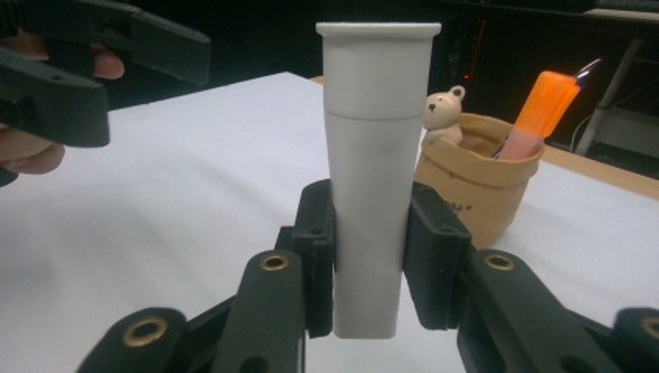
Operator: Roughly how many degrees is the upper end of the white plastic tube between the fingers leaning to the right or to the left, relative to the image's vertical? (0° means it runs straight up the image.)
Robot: right by 3°
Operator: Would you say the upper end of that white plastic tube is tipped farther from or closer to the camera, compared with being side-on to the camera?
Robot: closer
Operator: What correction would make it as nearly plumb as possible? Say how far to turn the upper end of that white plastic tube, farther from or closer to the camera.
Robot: turn it closer to the camera by 6°
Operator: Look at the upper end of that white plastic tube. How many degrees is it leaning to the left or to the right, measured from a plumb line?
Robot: left by 4°
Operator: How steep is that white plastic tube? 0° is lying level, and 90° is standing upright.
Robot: 82°
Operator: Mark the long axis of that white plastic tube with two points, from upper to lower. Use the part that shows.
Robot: (382, 23) and (364, 339)
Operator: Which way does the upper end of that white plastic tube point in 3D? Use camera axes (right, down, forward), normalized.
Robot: x=-0.01, y=-0.89, z=-0.45
